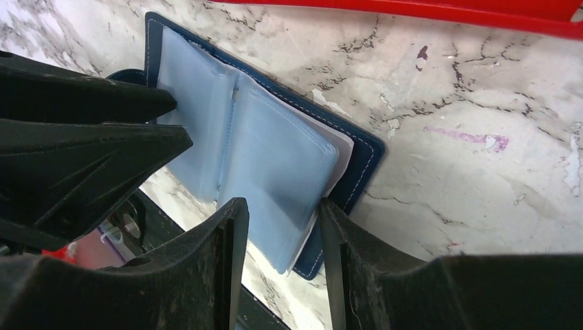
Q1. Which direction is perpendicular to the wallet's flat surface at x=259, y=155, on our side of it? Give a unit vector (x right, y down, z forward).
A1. x=-0.61, y=0.33, z=-0.72

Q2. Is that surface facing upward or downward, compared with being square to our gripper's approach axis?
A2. up

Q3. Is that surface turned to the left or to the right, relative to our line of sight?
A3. left

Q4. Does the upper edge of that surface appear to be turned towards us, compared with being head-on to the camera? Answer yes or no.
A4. yes

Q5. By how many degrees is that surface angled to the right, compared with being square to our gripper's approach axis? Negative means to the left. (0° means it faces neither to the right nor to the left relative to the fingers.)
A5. -40

